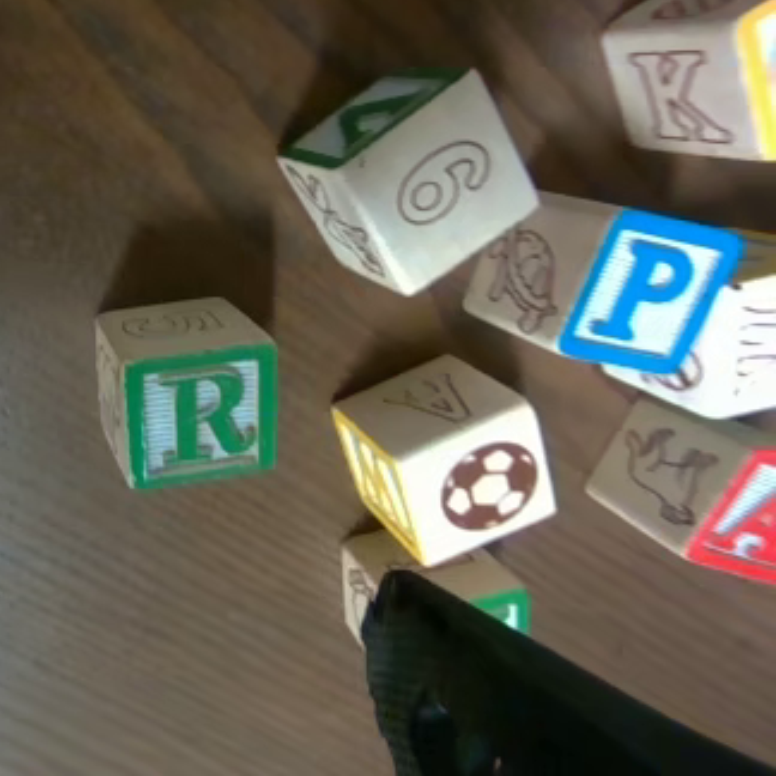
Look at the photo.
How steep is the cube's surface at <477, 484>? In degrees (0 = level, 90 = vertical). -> 1°
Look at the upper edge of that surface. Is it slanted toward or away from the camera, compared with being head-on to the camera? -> Toward the camera
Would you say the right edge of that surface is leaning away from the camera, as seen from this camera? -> Yes
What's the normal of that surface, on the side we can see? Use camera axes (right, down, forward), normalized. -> (0.47, 0.38, -0.80)
